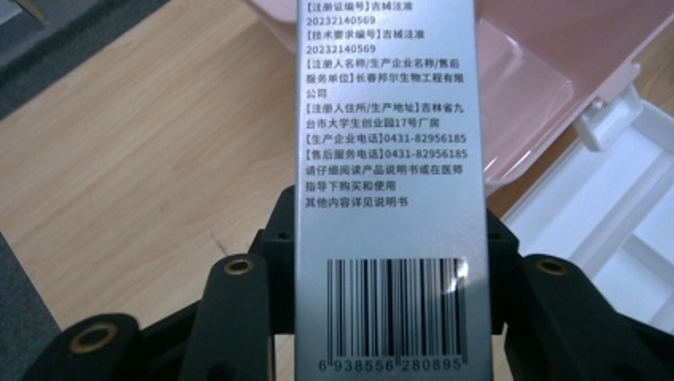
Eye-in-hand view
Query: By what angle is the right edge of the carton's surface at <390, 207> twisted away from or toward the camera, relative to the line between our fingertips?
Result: toward by 1°
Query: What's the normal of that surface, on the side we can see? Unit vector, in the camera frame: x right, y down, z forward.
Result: [-0.02, -0.15, -0.99]
